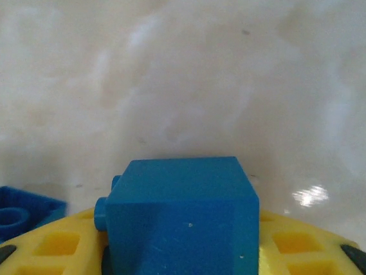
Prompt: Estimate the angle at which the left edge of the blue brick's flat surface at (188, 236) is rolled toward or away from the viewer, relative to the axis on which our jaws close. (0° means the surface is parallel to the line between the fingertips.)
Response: 1° away

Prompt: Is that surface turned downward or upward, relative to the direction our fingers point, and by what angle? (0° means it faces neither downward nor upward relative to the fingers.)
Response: 20° up

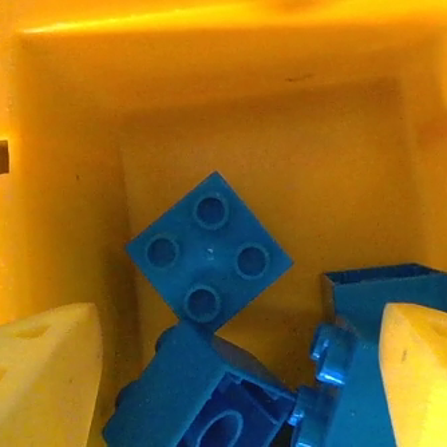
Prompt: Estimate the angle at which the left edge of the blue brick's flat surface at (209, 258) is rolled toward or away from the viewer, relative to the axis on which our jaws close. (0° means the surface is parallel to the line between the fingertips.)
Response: 3° away

